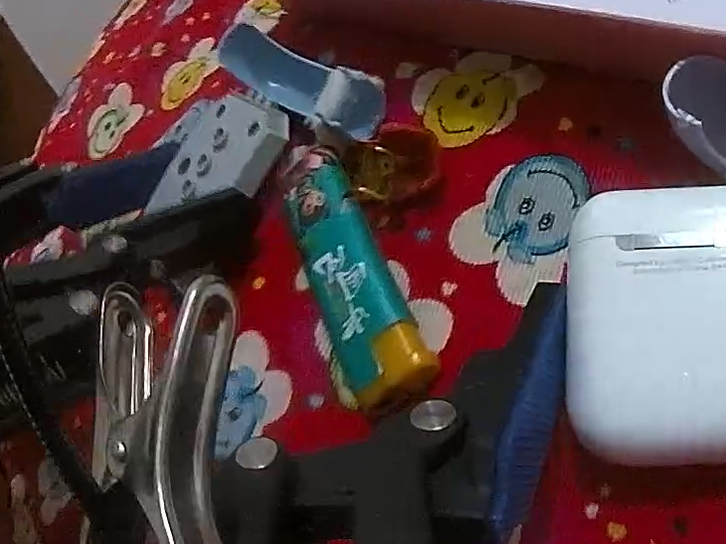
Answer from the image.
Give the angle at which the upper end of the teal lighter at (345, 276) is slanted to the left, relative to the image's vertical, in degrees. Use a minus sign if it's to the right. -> 21
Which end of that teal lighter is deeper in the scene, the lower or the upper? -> The upper end
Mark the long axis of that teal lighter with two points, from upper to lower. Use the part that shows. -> (303, 150) and (399, 397)
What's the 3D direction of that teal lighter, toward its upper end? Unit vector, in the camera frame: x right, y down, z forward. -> x=-0.31, y=-0.75, z=0.58
